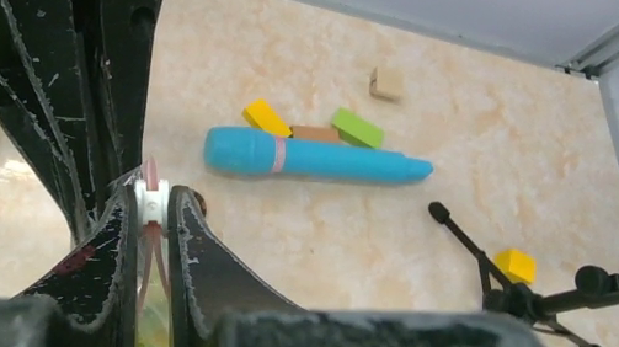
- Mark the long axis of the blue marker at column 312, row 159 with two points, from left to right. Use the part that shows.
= column 204, row 146 and column 432, row 173
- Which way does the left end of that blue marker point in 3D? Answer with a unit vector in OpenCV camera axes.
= x=-0.89, y=-0.09, z=-0.45
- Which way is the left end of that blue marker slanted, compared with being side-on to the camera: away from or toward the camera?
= toward
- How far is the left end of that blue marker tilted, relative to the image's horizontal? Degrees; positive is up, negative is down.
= 7
